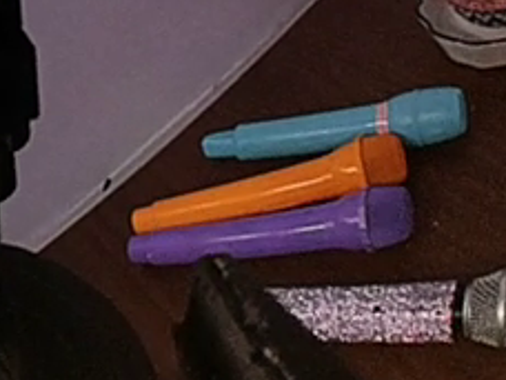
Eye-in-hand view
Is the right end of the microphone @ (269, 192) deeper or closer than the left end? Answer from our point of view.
Closer
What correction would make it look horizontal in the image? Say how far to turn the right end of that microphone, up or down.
Turn it 15 degrees down
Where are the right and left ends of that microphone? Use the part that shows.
(404, 152) and (132, 223)
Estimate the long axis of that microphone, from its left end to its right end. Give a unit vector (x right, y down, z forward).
[0.92, -0.21, -0.34]
